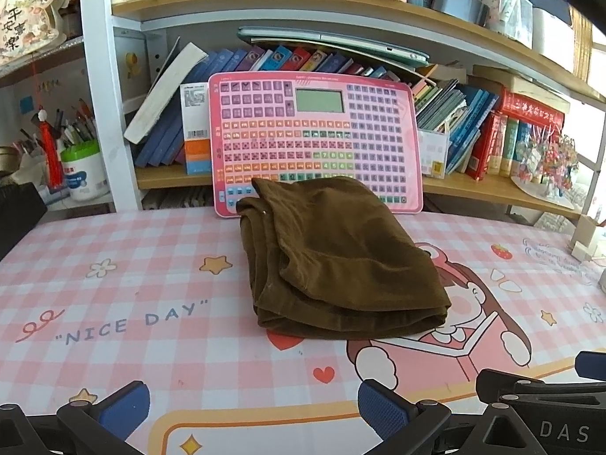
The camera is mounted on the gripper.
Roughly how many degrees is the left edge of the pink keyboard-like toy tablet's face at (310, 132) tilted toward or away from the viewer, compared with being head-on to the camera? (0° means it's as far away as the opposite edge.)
14° toward the viewer
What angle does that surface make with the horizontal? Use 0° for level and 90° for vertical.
64°
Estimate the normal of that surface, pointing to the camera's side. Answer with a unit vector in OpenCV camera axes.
x=0.20, y=0.03, z=-0.98
